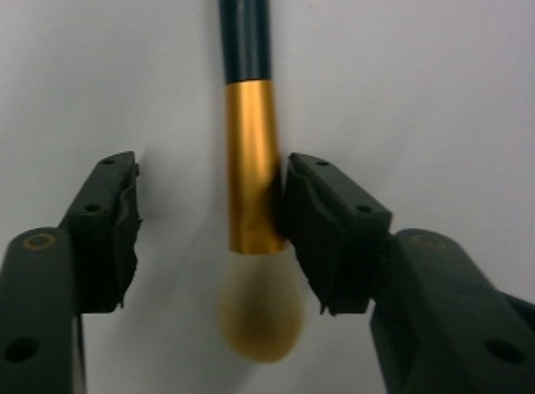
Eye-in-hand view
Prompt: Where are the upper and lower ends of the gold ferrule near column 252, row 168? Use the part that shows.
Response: column 249, row 81 and column 255, row 253

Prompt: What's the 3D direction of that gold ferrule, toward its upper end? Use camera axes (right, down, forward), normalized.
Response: (-0.03, -0.99, -0.17)

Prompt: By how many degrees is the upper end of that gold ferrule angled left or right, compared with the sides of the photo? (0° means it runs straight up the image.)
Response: Left by 2 degrees

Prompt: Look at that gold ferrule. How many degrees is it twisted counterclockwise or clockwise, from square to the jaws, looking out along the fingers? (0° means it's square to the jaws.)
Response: Counterclockwise by 4 degrees

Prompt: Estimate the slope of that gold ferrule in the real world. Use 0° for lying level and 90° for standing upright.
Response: 2 degrees

